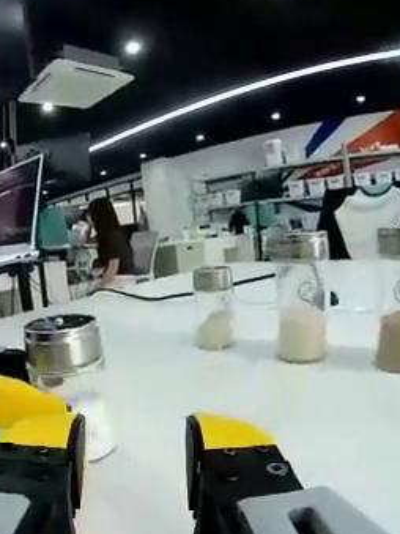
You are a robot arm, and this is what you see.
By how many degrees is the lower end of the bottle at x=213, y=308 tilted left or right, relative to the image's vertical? Right by 4 degrees.
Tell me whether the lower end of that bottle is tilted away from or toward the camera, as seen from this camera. Away from the camera.
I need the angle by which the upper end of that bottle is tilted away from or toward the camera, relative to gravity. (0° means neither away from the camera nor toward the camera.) Away from the camera by 2 degrees.
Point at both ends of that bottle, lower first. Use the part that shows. x=216, y=350 and x=209, y=266
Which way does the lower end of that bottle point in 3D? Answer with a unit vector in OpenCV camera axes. x=0.10, y=0.99, z=0.07
